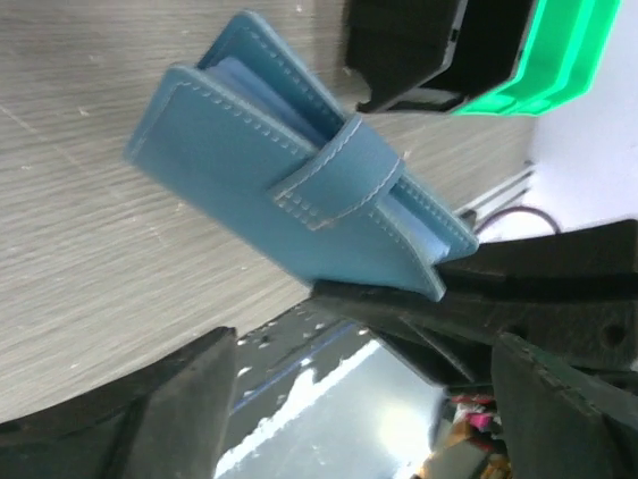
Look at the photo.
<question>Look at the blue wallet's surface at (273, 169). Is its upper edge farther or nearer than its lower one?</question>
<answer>nearer</answer>
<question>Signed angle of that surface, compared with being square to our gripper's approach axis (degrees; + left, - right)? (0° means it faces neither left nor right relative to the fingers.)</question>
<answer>15</answer>
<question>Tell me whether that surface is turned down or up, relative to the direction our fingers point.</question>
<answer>down</answer>
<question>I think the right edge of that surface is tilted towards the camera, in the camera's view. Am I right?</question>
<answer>yes</answer>
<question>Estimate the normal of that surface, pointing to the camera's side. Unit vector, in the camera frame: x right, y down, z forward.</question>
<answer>[-0.30, 0.80, -0.51]</answer>
